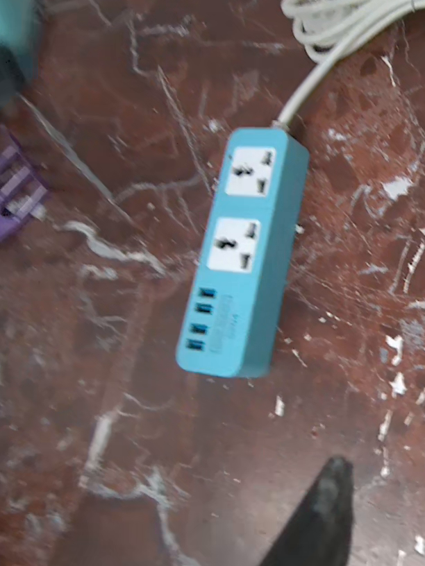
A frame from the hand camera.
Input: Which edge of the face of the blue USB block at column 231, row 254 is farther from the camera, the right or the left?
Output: Left
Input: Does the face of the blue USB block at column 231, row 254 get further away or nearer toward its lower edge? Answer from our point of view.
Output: Nearer
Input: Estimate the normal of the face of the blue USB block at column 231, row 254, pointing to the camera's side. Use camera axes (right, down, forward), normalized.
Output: x=-0.60, y=-0.18, z=-0.78
